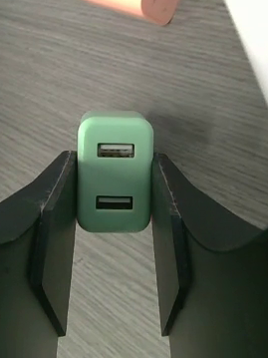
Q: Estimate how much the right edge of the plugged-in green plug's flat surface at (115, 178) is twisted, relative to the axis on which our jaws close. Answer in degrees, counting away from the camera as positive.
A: 5
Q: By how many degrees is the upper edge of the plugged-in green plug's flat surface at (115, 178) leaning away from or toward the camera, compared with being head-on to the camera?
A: Toward the camera by 13 degrees.
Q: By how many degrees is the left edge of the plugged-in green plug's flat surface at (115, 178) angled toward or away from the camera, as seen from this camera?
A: Toward the camera by 4 degrees.
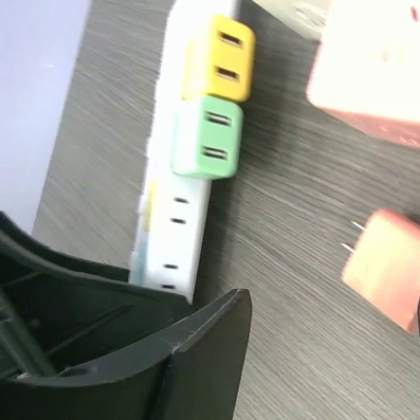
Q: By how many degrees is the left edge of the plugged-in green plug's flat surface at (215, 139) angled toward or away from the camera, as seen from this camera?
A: Toward the camera by 16 degrees.
